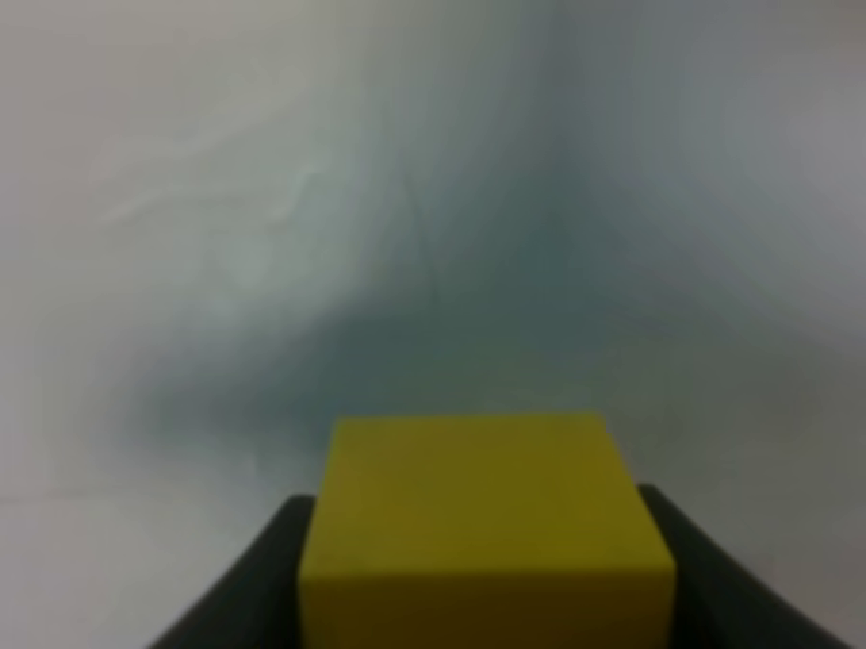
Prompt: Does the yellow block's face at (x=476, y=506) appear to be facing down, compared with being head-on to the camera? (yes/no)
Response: No

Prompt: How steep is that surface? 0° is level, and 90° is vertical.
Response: 77 deg

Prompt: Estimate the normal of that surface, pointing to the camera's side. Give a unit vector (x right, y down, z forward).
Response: x=-0.01, y=-0.93, z=-0.36

